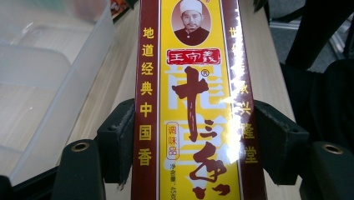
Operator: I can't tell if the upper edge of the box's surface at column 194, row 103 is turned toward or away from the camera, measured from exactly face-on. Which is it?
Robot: away from the camera
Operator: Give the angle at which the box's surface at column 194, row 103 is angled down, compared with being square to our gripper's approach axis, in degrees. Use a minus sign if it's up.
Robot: -32
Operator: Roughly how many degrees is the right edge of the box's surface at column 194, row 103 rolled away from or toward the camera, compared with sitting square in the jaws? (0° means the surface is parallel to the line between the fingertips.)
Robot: 0°
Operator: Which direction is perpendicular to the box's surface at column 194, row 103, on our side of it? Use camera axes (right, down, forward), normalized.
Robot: (0.00, -0.25, -0.97)
